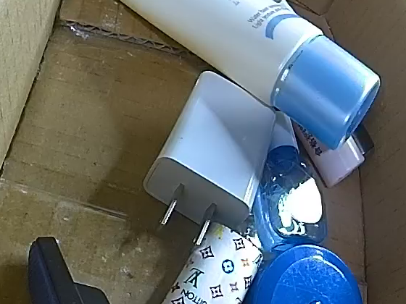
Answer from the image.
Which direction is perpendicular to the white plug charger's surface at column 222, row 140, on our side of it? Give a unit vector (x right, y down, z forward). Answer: [0.39, -0.54, -0.75]
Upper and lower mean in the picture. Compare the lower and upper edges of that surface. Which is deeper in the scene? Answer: Upper.
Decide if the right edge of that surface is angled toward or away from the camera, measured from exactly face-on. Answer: Away.
